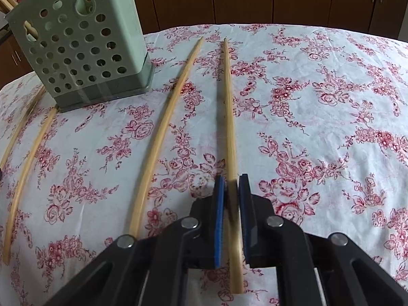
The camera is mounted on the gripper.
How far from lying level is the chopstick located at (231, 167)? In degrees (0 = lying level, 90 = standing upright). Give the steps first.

Ends: upper (226, 38); lower (237, 293)
Axis, lower to upper (right, down, forward): (0.04, -0.82, 0.57)
Up: (-0.14, -0.56, -0.82)
Result: 0°

